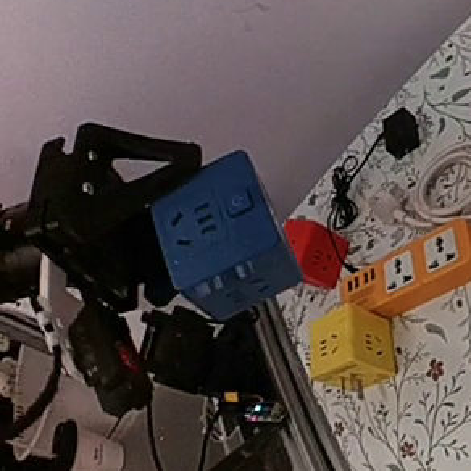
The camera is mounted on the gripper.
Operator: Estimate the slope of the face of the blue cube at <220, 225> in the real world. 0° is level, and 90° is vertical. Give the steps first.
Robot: Normal (right, down, forward): x=-0.22, y=-0.32, z=-0.92
Up: x=-0.79, y=-0.42, z=-0.44
Result: 44 degrees
